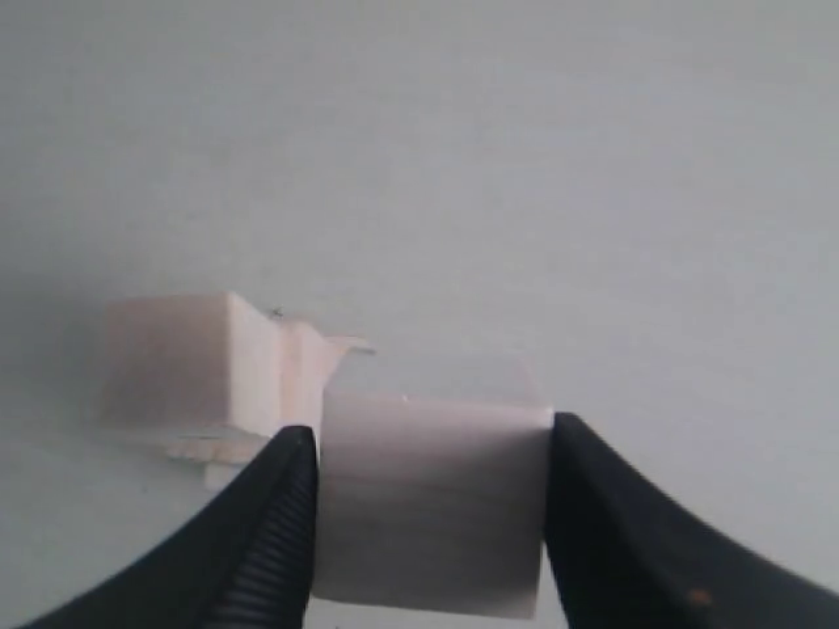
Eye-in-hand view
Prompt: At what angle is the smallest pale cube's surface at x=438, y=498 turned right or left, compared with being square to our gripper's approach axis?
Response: 3 degrees left

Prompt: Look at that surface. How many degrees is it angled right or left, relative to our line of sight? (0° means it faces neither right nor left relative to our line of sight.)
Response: 0 degrees

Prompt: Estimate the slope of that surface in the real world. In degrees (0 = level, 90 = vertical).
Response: 21 degrees

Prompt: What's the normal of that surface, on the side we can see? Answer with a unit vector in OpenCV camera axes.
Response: x=-0.03, y=0.05, z=-1.00

